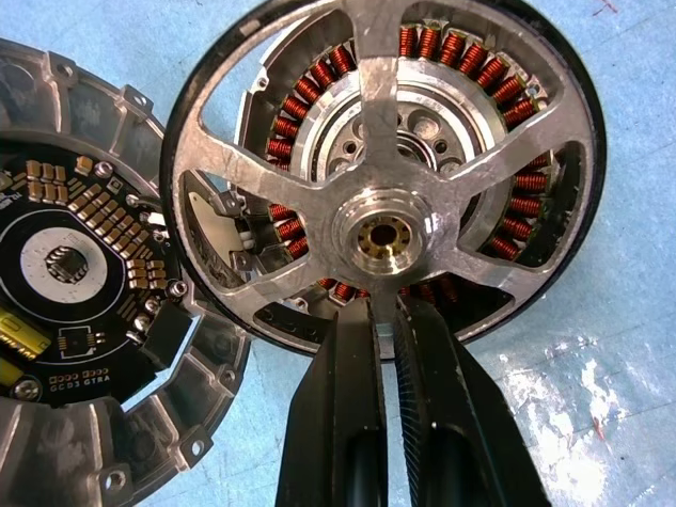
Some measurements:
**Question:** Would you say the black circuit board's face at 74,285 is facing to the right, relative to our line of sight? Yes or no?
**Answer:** yes

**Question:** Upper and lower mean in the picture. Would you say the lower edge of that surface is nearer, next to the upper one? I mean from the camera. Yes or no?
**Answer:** yes

